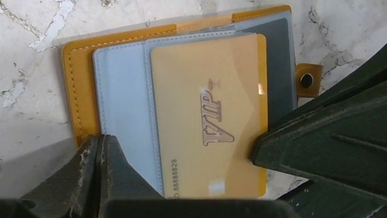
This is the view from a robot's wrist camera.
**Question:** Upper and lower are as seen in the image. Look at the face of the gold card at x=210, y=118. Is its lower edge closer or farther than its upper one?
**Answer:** Farther.

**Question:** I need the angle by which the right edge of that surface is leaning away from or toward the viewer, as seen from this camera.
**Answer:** 27 degrees away.

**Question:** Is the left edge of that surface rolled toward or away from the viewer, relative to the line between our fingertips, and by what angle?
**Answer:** 10 degrees toward.

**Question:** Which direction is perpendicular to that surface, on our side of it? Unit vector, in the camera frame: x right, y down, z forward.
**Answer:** x=0.39, y=0.21, z=-0.89

